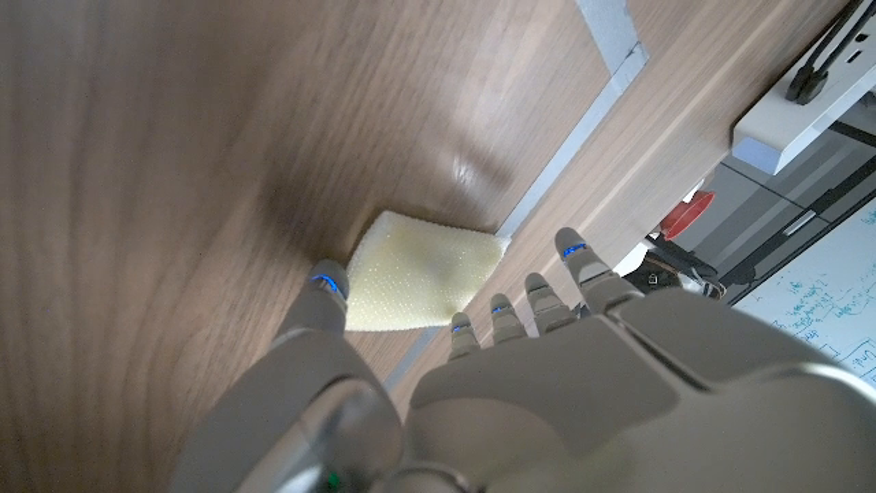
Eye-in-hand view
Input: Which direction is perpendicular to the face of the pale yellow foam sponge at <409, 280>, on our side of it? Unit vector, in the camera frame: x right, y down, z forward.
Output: (0.51, 0.54, -0.67)
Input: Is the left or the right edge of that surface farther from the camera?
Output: right
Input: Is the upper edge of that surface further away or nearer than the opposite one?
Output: nearer
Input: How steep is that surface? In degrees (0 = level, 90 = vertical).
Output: 8°
